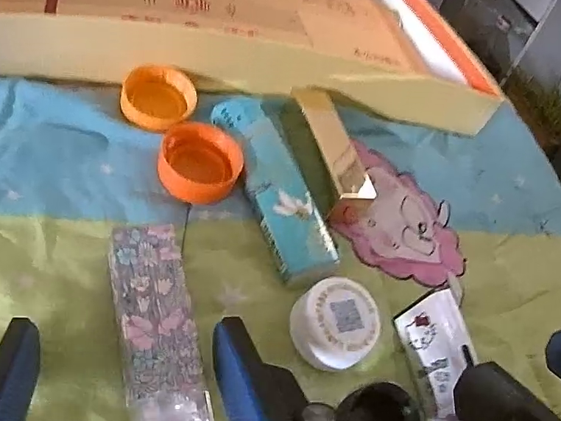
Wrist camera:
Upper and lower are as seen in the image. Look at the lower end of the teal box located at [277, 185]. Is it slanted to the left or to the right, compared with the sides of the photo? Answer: Right.
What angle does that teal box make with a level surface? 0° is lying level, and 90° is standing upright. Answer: 1 degree.
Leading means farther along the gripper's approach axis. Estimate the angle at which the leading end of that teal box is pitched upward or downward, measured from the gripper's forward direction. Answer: 42 degrees up.
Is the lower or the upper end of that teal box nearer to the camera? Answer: Lower.
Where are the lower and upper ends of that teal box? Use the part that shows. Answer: [314, 280] and [236, 92]
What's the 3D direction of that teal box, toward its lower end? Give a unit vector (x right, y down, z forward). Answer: (0.33, 0.83, -0.44)
